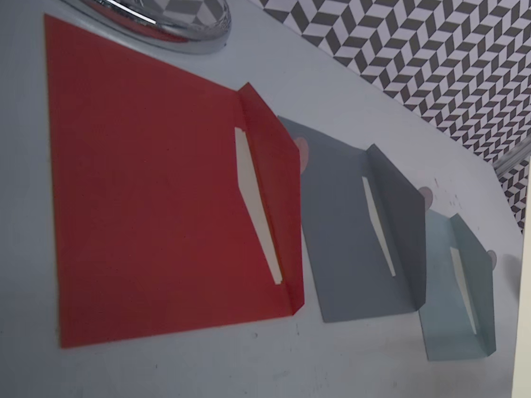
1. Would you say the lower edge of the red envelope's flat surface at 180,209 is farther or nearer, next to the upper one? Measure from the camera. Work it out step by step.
Normal (right, down, forward): [0.42, -0.55, -0.72]
Result: nearer
